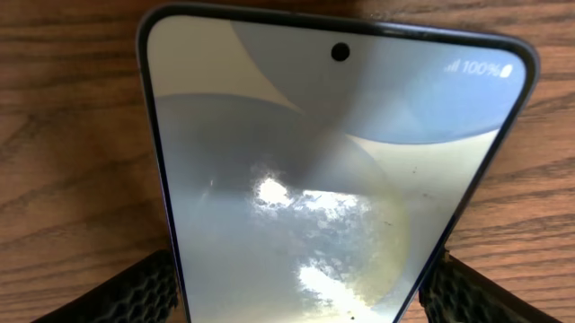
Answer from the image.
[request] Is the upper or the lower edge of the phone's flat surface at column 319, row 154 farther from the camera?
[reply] lower
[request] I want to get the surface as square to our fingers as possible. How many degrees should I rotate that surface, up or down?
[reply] turn it 6° up
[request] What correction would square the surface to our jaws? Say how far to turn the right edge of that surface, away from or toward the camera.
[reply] 0°
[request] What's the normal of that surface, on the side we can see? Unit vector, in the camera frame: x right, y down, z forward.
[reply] x=-0.01, y=0.52, z=-0.85
